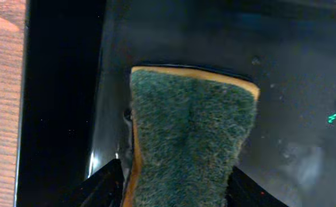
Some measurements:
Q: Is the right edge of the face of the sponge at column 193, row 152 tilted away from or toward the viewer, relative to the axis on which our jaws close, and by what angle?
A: 3 degrees toward the viewer
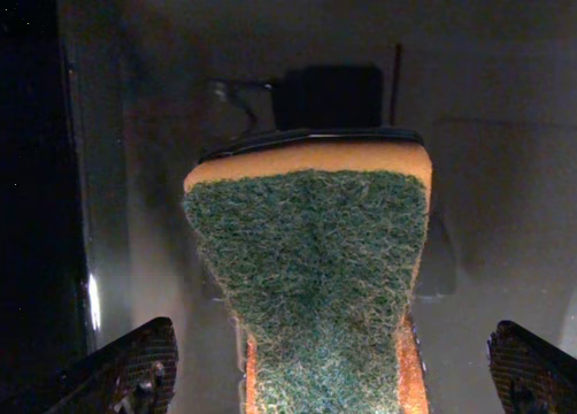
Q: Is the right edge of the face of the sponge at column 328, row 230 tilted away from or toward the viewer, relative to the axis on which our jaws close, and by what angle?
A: 3 degrees toward the viewer
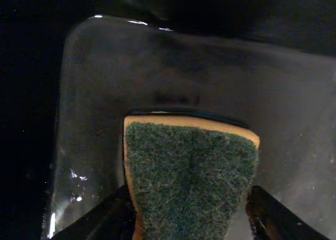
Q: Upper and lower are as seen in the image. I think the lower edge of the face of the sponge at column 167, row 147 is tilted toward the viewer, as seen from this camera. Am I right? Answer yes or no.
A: No
